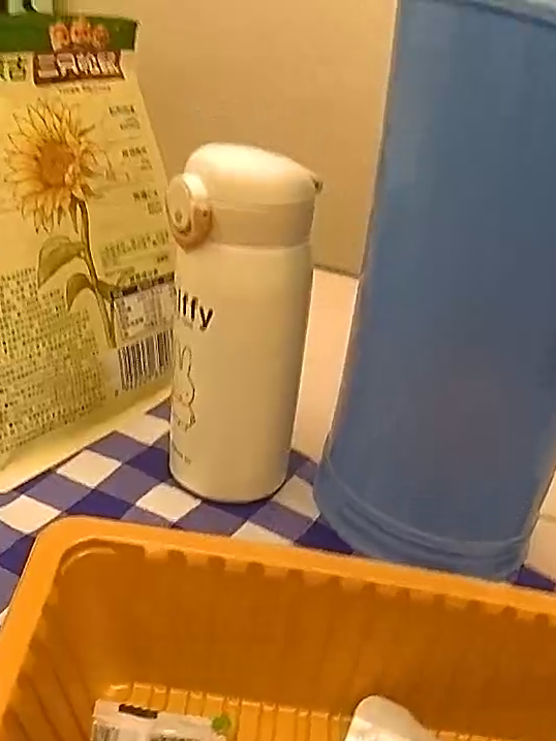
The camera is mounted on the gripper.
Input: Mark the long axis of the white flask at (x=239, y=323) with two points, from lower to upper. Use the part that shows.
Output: (x=226, y=501) and (x=246, y=145)
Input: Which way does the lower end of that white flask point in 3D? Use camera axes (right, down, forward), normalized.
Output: (-0.10, 0.89, 0.45)
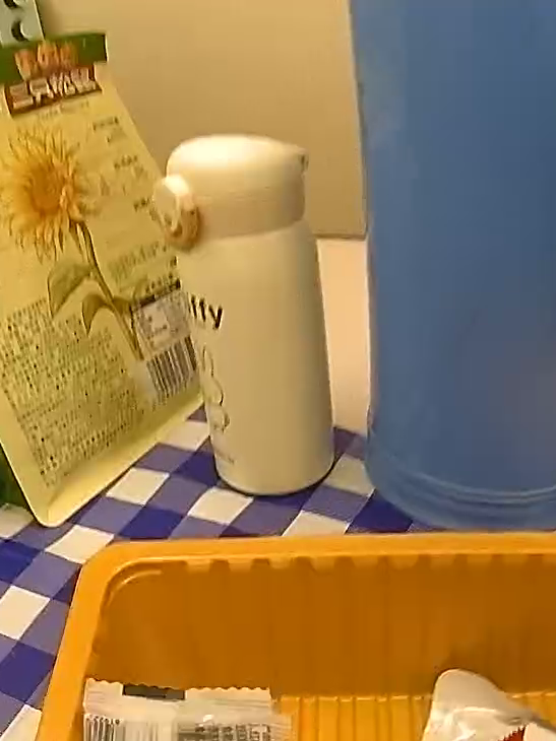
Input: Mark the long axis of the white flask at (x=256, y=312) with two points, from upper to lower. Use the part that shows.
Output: (x=228, y=134) and (x=280, y=494)
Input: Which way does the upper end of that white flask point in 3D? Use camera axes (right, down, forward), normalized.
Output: (-0.10, -0.87, -0.48)
